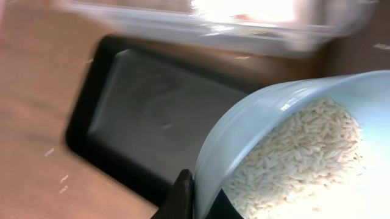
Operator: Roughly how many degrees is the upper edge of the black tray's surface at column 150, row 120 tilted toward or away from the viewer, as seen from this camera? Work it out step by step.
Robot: Normal (right, down, forward): [-0.30, -0.07, -0.95]
Result: away by 1 degree
